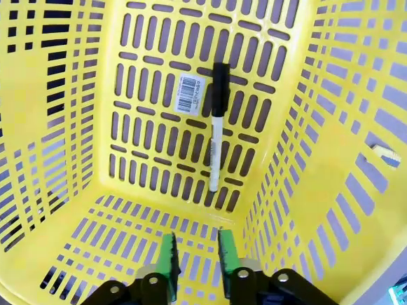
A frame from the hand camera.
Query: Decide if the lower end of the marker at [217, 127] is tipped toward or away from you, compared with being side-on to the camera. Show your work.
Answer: Ends: lower [212, 191]; upper [222, 63]
Axis, upper to lower (right, down, forward): x=-0.06, y=0.90, z=0.44
Result: away from me
